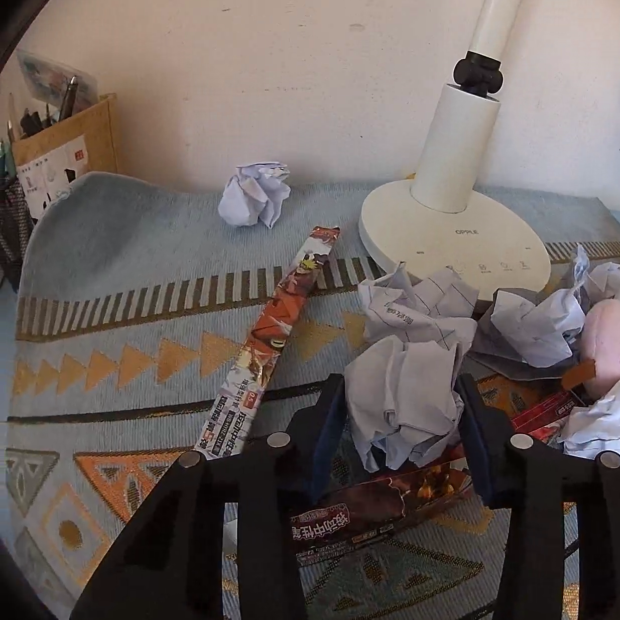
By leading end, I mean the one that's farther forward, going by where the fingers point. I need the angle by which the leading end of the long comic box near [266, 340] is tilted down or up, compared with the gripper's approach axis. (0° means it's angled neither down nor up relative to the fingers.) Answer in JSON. {"direction": "up", "degrees": 29}
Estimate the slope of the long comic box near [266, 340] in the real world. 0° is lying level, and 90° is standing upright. 1°
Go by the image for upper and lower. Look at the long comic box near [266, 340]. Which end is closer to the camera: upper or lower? lower
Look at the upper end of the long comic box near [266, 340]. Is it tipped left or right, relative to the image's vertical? right
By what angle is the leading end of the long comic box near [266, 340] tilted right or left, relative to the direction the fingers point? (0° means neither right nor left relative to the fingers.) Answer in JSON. {"direction": "right", "degrees": 10}
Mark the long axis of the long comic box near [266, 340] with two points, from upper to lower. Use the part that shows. [332, 224] and [213, 460]
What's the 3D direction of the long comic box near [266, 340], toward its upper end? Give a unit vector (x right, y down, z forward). (0.34, -0.71, 0.61)
